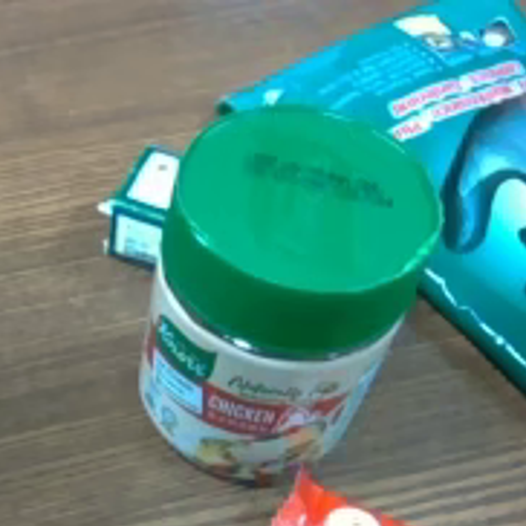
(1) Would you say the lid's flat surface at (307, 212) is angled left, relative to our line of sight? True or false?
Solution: False
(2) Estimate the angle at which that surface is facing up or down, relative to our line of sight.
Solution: 46° up
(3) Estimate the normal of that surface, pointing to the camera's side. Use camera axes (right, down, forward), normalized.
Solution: (0.17, -0.67, -0.72)
